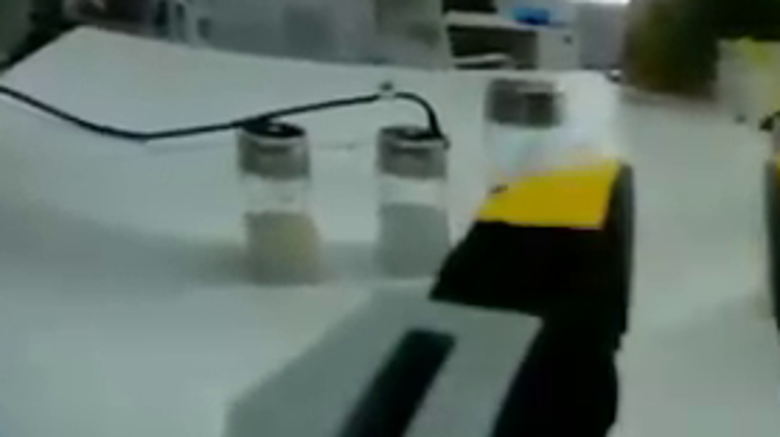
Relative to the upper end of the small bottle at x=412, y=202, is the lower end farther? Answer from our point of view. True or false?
True.
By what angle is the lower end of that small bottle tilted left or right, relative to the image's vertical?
1 degree left.
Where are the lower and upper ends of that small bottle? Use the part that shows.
x=413, y=278 and x=416, y=125
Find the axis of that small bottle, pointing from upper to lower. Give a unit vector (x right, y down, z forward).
(-0.06, 0.92, 0.40)
